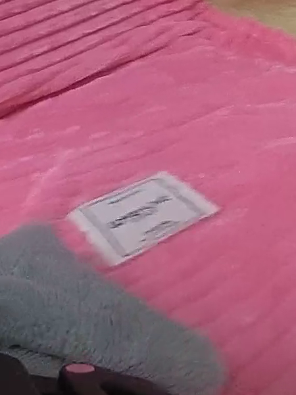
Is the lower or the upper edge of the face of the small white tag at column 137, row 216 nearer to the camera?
the lower edge
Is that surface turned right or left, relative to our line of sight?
left
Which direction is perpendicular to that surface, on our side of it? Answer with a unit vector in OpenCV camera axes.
[-0.16, -0.84, -0.52]
